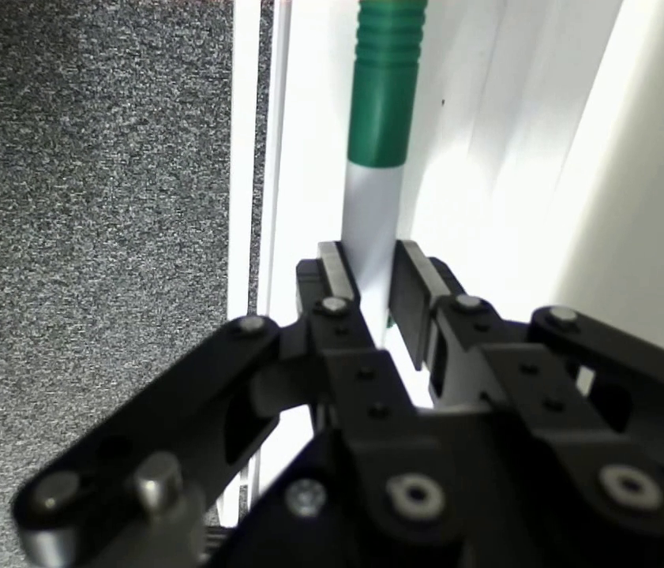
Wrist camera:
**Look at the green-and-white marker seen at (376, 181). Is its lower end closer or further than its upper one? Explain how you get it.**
Ends: lower (366, 343); upper (388, 0)
Axis, upper to lower (right, down, forward): x=-0.03, y=0.89, z=0.45
Result: Further

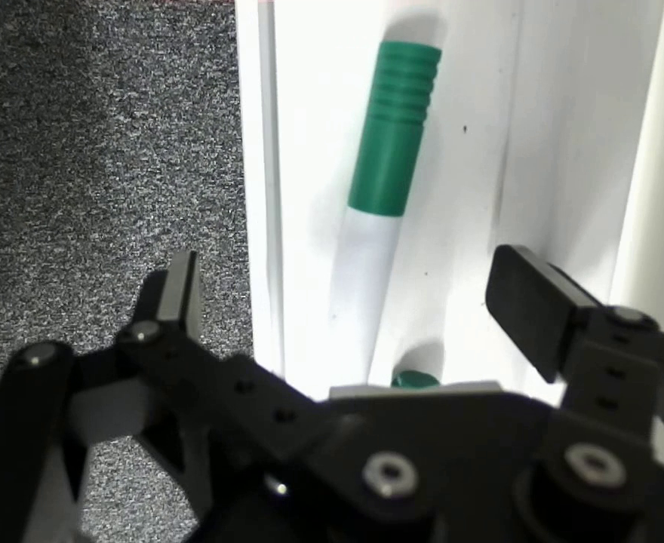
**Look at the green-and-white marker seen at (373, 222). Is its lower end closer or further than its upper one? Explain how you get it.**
Ends: lower (339, 386); upper (409, 42)
Axis, upper to lower (right, down, forward): x=-0.17, y=0.94, z=0.31
Result: Further

